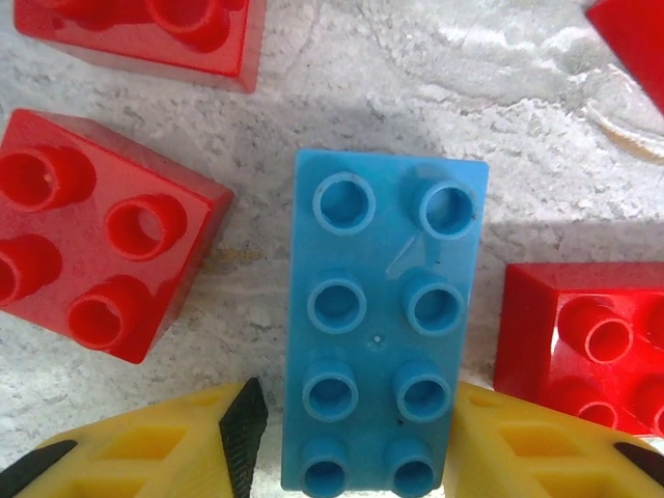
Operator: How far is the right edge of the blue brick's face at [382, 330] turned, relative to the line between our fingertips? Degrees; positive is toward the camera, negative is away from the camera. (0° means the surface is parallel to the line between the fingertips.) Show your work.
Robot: Normal (right, down, forward): [0.04, 0.24, -0.97]
Line between the fingertips: [1.00, 0.00, -0.03]
Result: -4
